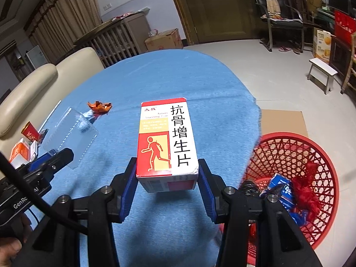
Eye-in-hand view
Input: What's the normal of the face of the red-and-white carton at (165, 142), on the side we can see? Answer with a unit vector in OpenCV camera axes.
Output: x=-0.05, y=-0.59, z=-0.81
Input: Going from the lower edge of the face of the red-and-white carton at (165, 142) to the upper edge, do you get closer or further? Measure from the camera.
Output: further
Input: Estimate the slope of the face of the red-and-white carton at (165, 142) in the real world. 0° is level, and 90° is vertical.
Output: 13°
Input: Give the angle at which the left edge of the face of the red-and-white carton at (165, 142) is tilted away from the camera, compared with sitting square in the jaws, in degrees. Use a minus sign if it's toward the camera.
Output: 7
